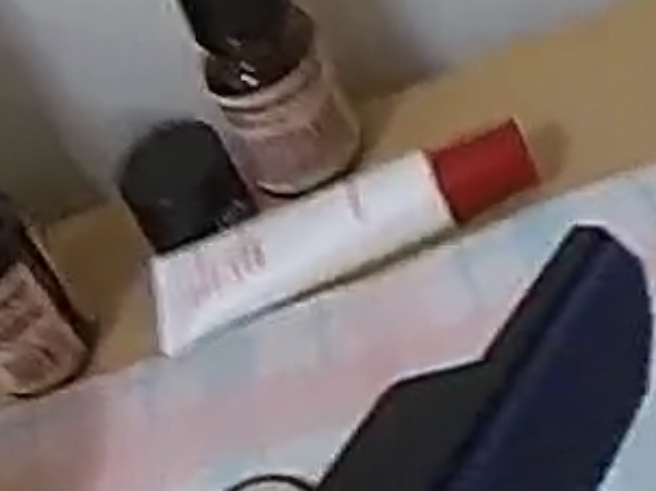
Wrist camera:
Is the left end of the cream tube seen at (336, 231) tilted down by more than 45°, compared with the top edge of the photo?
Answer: no
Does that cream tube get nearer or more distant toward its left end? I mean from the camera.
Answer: more distant
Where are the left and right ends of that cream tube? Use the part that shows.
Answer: (146, 312) and (529, 150)
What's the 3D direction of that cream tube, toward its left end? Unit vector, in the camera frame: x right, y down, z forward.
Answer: [-0.90, 0.38, 0.22]
